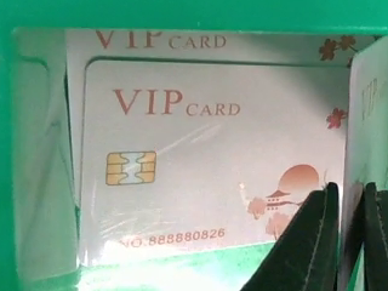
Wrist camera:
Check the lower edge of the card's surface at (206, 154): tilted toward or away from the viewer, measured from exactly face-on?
Away
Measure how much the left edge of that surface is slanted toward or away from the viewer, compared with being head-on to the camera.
10° toward
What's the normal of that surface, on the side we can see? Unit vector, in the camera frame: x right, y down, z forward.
[0.13, 0.44, -0.89]
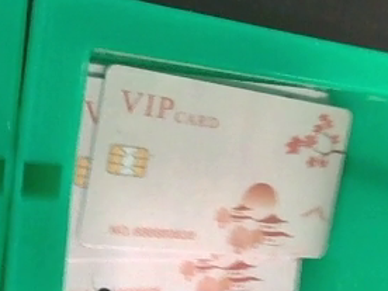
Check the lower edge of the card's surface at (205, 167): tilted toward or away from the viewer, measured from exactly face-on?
Away
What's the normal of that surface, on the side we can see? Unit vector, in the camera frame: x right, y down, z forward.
[0.31, 0.16, -0.94]
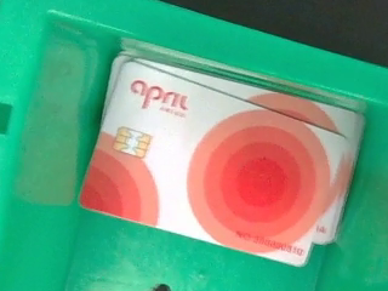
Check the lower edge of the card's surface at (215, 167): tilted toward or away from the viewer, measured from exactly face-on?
Away
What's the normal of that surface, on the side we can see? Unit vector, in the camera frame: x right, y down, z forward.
[-0.07, 0.10, -0.99]
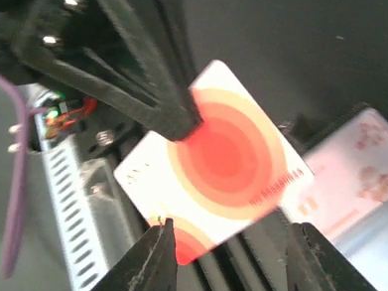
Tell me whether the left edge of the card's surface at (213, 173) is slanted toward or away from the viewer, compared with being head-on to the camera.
Away
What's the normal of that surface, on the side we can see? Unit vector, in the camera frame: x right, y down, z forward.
[-0.54, 0.33, -0.77]
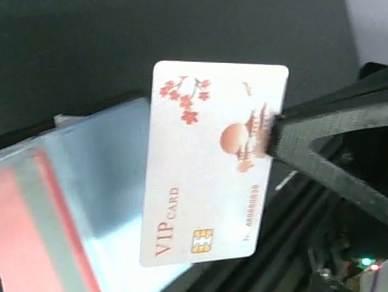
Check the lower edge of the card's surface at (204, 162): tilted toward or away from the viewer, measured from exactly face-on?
Away
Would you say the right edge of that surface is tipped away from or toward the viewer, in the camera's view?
Away
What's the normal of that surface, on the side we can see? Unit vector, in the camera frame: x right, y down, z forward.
[0.32, 0.34, -0.88]
